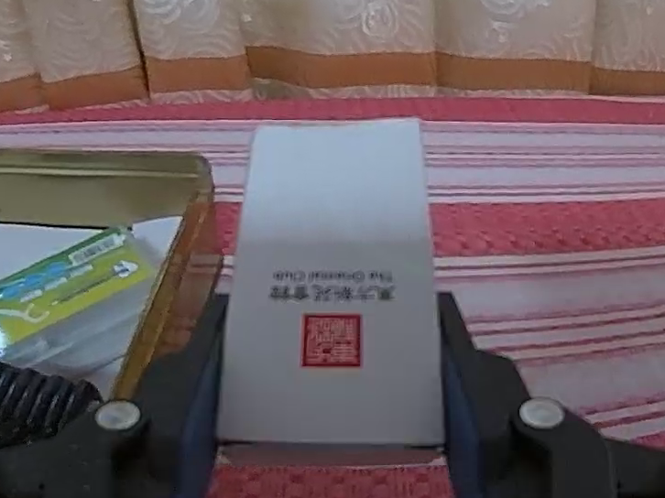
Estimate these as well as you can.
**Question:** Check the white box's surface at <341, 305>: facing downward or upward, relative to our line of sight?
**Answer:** up

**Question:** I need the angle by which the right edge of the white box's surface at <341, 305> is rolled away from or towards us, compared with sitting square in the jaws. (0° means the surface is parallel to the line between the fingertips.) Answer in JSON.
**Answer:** {"direction": "towards", "degrees": 3}

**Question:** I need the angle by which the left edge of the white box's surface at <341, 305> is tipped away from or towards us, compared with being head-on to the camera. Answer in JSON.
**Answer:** {"direction": "away", "degrees": 1}

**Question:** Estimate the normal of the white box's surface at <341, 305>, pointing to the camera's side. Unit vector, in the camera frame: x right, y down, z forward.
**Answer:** x=-0.02, y=-0.50, z=-0.86

